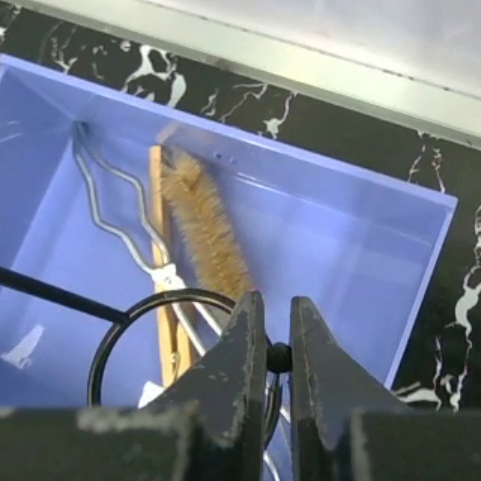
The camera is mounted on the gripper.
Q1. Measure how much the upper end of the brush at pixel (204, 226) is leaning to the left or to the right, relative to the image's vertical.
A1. 23° left

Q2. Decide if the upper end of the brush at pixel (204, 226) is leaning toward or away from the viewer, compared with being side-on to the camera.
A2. Away

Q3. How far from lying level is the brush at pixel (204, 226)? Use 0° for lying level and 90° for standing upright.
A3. 6°

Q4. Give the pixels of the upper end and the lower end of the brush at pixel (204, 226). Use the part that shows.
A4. (172, 150) and (235, 301)

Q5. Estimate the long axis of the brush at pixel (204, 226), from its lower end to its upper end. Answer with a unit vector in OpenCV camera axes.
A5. [-0.39, -0.90, 0.19]

